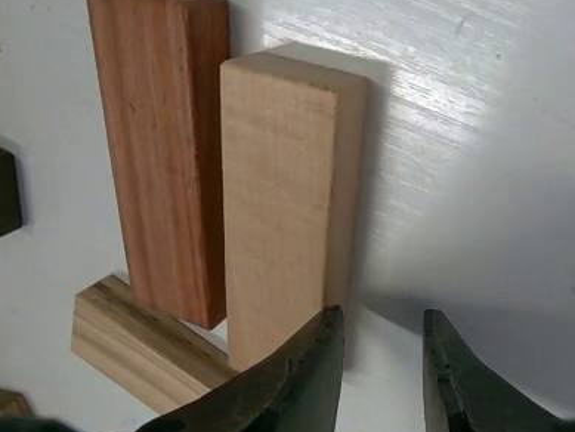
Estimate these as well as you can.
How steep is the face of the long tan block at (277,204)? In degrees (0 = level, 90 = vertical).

1°

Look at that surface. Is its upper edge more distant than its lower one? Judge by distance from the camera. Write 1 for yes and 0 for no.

0

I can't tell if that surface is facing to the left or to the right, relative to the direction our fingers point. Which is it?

to the left

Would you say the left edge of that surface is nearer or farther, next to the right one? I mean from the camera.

farther

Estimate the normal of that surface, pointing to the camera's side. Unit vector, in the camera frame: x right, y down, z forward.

(-0.54, 0.40, -0.74)

